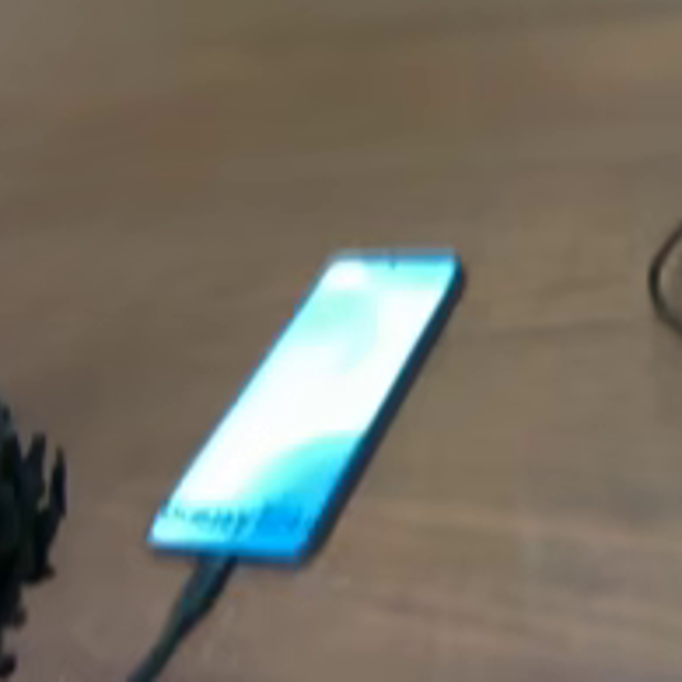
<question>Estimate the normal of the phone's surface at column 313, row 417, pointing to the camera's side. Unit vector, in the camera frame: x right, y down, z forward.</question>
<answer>x=-0.38, y=-0.72, z=-0.58</answer>
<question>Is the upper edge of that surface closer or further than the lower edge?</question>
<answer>further</answer>
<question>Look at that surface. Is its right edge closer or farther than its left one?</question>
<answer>closer</answer>
